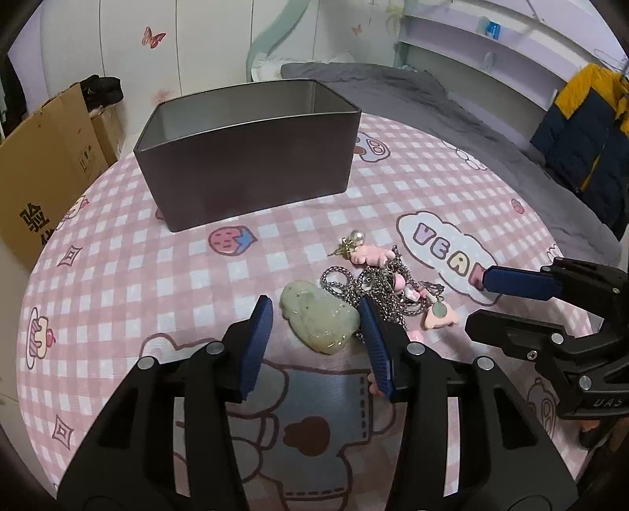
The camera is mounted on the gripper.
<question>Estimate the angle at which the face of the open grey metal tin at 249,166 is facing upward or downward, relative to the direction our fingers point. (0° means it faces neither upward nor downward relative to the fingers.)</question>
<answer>38 degrees downward</answer>
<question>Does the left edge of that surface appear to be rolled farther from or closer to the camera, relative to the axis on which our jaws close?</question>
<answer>closer to the camera</answer>
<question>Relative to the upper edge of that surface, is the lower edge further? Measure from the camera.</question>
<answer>yes</answer>
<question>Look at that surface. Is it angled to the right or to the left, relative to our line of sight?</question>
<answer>to the right</answer>
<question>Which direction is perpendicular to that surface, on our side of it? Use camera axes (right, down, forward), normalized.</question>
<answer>[0.36, 0.77, -0.52]</answer>
